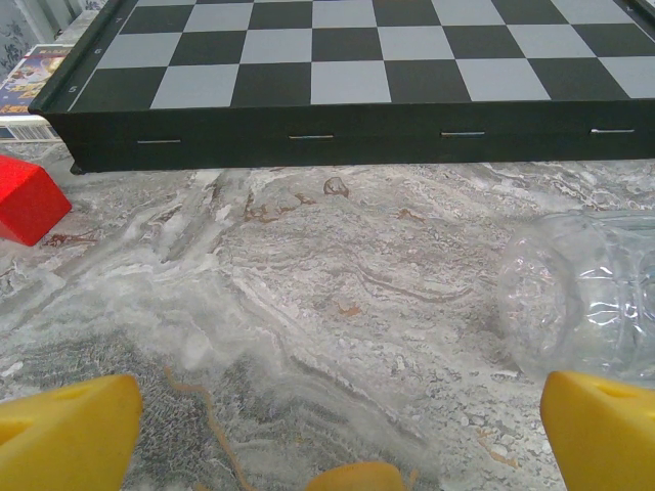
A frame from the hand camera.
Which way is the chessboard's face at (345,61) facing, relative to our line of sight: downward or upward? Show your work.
Normal (right, down, forward): x=-0.02, y=-0.60, z=-0.80
Result: up
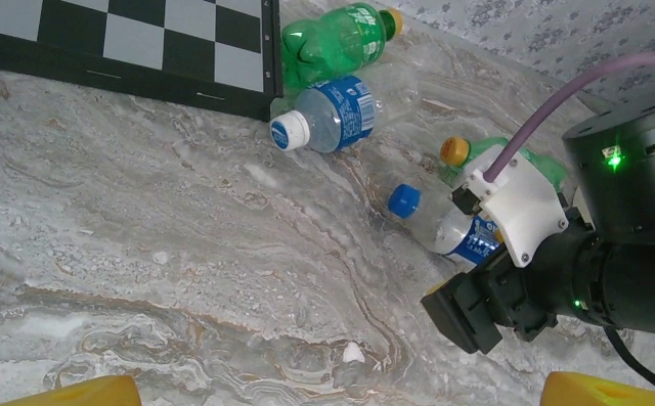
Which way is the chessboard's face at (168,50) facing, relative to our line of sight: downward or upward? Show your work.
Normal (right, down, forward): x=0.42, y=-0.36, z=-0.83
Result: up
